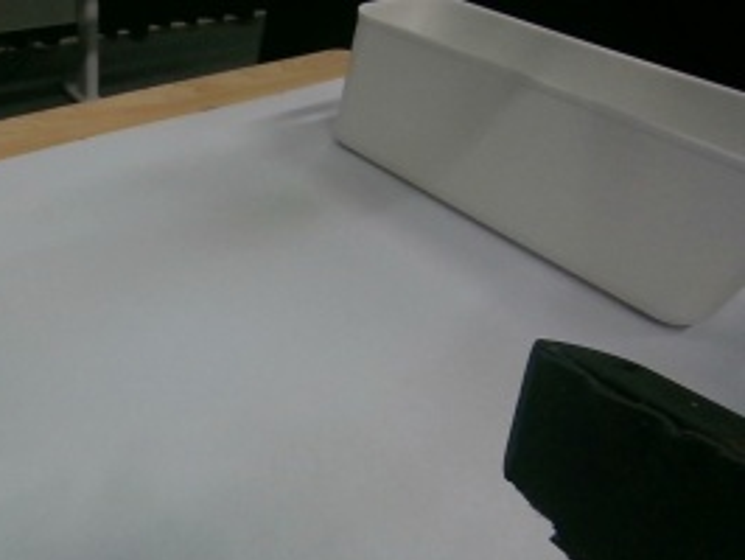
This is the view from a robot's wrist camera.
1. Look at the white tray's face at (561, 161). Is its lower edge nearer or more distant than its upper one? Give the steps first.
Normal (right, down, forward): x=-0.61, y=0.34, z=-0.71
Result: more distant
